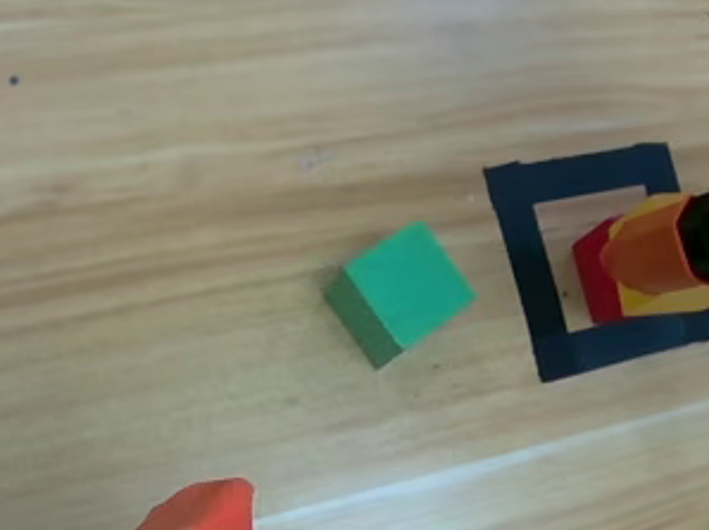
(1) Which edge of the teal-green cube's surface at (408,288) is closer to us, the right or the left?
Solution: left
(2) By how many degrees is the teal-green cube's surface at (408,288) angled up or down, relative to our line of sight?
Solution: 17 deg up
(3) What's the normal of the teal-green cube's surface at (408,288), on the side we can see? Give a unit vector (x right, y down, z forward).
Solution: x=0.22, y=-0.30, z=-0.93
